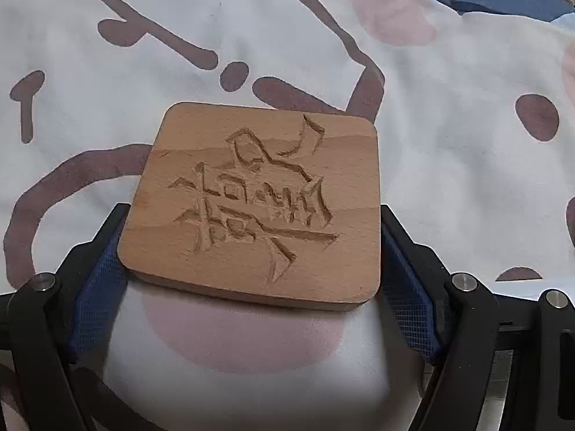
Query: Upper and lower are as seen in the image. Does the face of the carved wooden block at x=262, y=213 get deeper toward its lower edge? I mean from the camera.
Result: No
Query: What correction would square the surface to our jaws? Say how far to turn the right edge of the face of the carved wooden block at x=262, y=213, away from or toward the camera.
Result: Turn it away from the camera by 2 deg
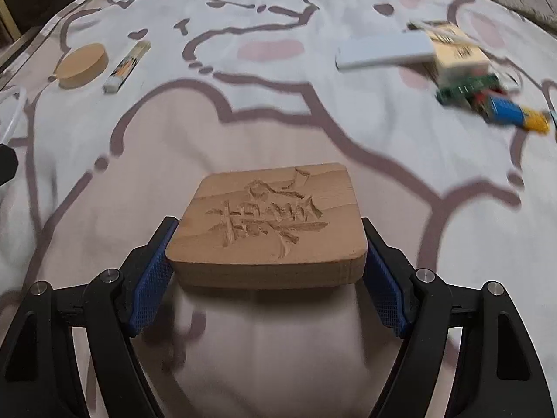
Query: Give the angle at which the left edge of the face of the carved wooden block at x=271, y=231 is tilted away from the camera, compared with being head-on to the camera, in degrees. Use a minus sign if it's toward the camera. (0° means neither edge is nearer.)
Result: 8
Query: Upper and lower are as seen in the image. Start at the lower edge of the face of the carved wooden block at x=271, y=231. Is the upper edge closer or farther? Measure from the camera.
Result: Farther
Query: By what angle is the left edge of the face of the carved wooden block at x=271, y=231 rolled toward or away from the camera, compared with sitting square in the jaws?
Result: Away from the camera by 7 deg
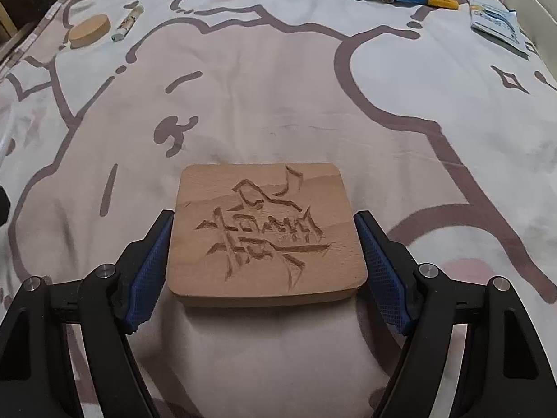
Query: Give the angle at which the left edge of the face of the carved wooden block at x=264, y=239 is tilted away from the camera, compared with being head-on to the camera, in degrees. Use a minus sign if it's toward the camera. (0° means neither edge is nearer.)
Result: -1
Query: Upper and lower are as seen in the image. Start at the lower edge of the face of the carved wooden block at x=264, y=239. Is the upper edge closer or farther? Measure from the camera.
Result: Farther
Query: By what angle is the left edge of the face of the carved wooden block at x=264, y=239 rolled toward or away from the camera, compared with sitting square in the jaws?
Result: Toward the camera by 1 deg
